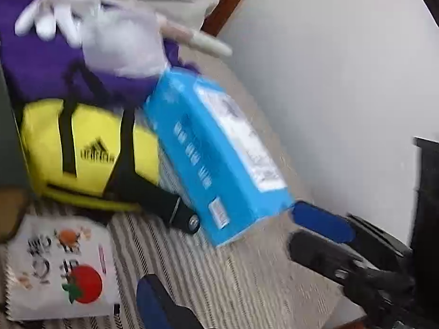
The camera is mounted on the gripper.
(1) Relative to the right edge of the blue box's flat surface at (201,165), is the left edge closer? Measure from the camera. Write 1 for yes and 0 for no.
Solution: 0
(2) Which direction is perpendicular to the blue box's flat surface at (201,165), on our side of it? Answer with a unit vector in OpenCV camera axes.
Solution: (-0.60, 0.06, -0.80)
